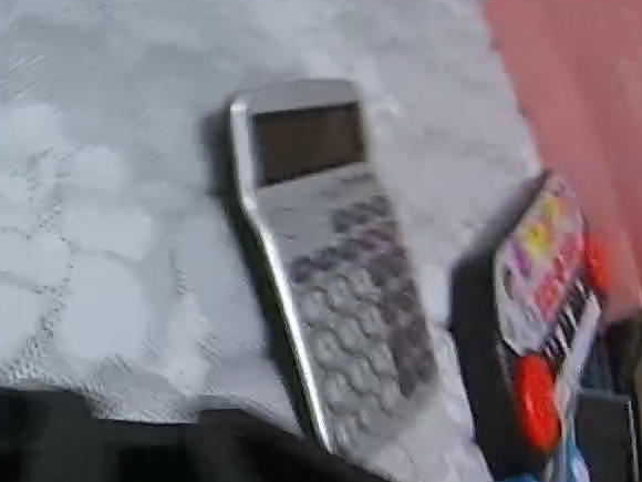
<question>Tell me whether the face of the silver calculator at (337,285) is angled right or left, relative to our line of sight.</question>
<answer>Right.</answer>
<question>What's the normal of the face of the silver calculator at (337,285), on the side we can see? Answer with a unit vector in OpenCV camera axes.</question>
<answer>x=0.80, y=-0.29, z=-0.52</answer>
